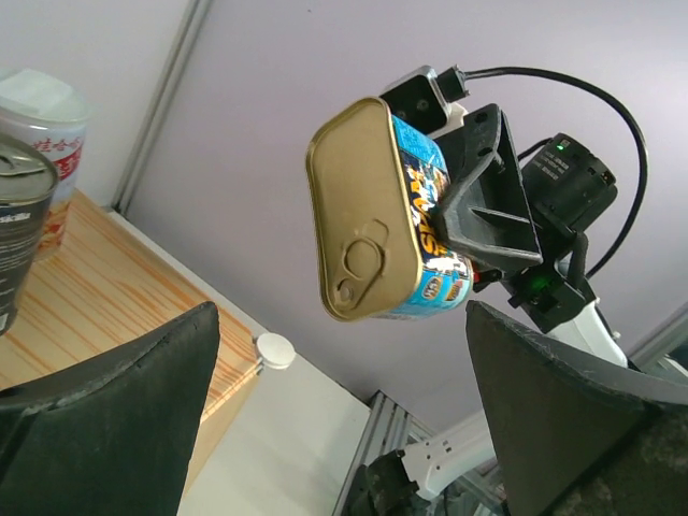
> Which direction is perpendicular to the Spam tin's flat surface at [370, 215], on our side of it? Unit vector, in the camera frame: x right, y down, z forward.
x=-0.66, y=-0.15, z=-0.74
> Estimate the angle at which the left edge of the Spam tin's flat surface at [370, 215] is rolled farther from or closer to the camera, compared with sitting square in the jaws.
Farther from the camera by 41 degrees.
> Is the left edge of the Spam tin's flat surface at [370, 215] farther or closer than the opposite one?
Farther.
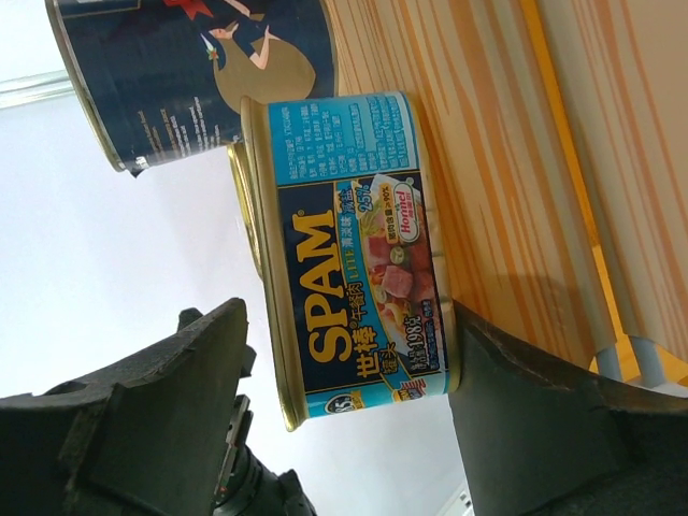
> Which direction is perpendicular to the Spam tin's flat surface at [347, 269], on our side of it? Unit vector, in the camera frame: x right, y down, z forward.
x=0.05, y=-0.04, z=-1.00
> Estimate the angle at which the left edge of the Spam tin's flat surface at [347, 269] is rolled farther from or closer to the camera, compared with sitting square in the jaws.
Closer to the camera by 3 degrees.
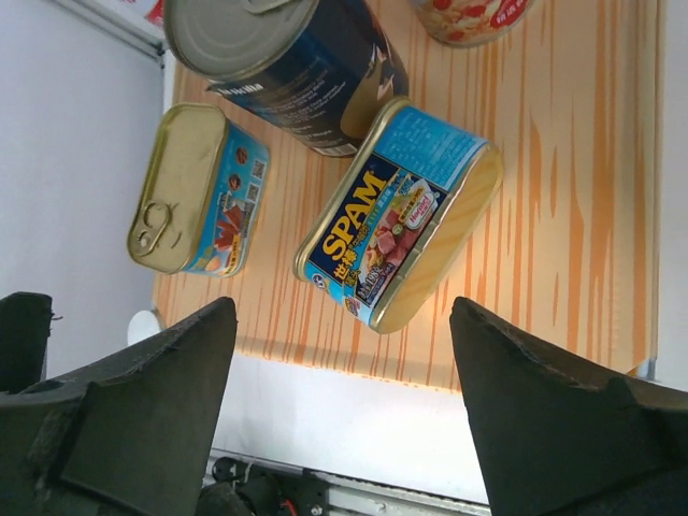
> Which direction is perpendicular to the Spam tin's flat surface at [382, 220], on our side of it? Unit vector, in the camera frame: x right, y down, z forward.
x=-0.46, y=-0.14, z=-0.88
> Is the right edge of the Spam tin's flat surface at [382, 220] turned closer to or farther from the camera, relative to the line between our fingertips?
Closer to the camera.
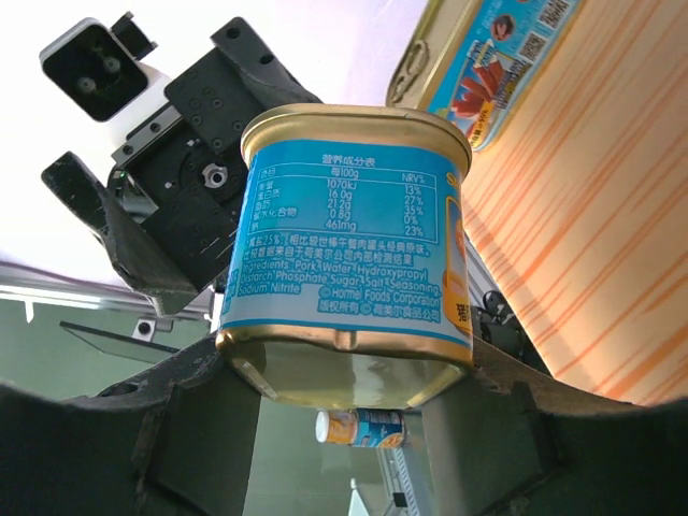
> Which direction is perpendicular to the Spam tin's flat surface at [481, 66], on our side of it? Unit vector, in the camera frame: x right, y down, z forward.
x=0.10, y=0.60, z=-0.80
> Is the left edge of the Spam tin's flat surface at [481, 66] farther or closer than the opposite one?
Closer.
